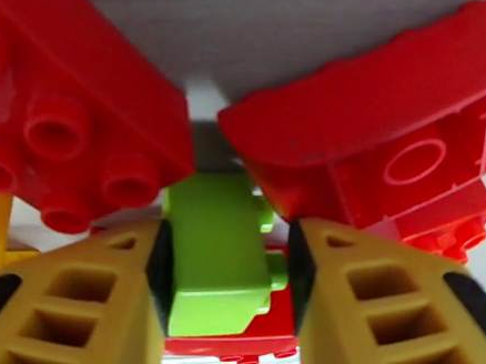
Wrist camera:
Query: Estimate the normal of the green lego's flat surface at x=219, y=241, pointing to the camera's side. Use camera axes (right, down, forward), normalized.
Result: x=0.14, y=-0.59, z=-0.79
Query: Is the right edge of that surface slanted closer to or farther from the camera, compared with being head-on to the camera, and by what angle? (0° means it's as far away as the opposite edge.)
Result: 7° farther from the camera.
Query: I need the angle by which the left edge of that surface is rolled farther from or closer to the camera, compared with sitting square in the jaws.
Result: 5° closer to the camera.
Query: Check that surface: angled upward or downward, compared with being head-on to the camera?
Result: Upward.
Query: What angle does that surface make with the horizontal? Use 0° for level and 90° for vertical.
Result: 89°.
